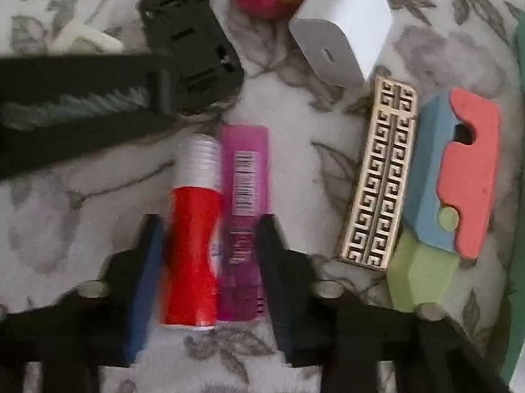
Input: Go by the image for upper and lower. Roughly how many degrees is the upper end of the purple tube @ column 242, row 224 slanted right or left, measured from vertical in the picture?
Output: Right by 4°
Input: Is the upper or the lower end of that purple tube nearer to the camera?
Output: The lower end
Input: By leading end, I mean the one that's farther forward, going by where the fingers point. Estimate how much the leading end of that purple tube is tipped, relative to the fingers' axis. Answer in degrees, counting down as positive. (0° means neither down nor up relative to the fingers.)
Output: -53
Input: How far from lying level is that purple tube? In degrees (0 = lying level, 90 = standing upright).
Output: 2°
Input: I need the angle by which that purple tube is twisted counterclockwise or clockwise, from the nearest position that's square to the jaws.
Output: Clockwise by 6°
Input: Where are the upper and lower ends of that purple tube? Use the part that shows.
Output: column 247, row 125 and column 235, row 322
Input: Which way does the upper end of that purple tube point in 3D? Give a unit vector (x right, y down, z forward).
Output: x=0.04, y=-0.98, z=0.21
